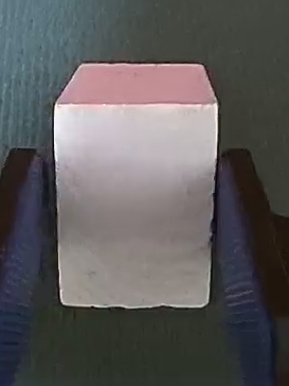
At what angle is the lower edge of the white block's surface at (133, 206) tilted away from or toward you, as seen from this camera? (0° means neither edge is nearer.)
Away by 19 degrees
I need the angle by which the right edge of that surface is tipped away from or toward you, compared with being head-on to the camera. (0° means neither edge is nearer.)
Toward by 3 degrees
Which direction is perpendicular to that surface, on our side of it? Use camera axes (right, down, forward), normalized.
(-0.03, 0.31, -0.95)
